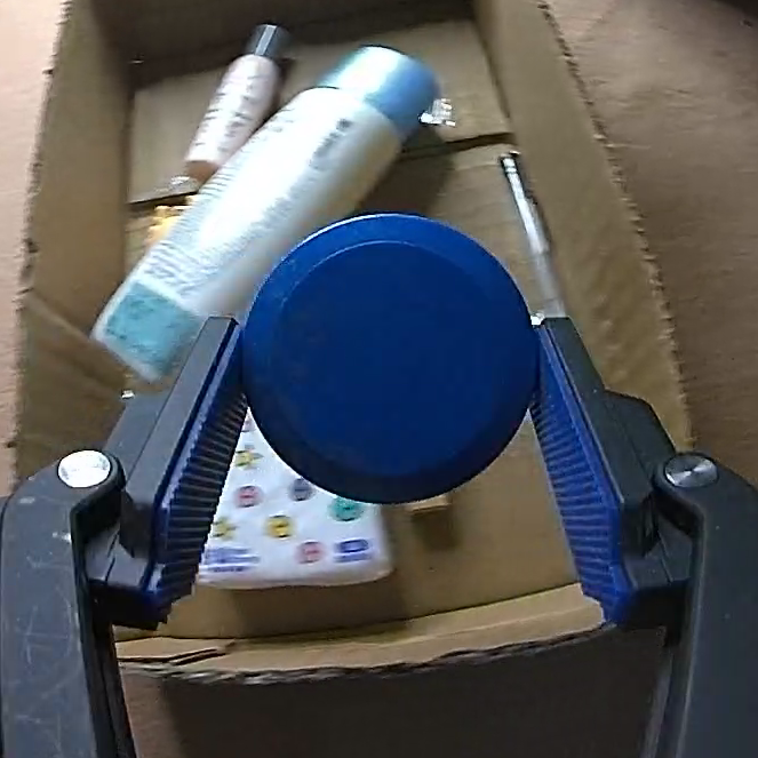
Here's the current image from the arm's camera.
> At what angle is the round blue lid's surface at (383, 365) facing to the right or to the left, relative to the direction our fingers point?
1 deg left
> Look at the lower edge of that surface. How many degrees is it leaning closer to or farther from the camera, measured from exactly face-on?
2 deg closer
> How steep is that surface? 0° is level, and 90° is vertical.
16 deg
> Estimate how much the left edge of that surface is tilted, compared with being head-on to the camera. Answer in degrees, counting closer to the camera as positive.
-1
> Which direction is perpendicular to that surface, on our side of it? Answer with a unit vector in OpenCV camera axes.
(-0.02, -0.02, -1.00)
